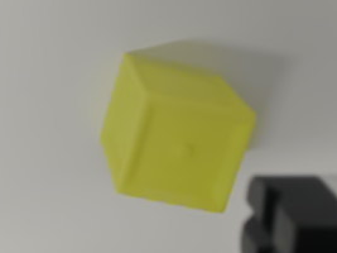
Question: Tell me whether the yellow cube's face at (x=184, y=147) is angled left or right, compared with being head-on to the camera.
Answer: right

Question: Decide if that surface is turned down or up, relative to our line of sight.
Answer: down

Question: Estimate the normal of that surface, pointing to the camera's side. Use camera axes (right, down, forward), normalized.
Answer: [0.22, 0.48, -0.85]

